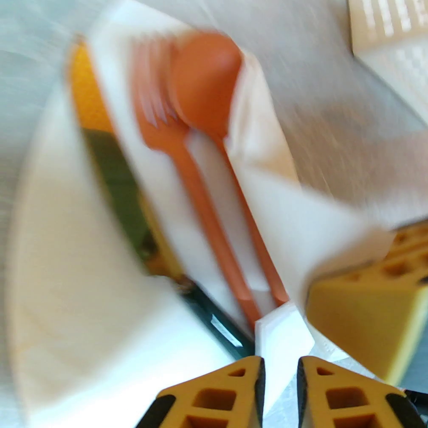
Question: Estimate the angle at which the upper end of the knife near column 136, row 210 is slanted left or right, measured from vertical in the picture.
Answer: Left by 30 degrees

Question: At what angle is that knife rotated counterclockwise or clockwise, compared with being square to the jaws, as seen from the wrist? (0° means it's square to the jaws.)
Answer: Counterclockwise by 26 degrees

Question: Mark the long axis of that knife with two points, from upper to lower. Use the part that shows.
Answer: column 64, row 47 and column 243, row 362

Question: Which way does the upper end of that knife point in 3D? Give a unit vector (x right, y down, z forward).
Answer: (-0.48, -0.85, -0.23)

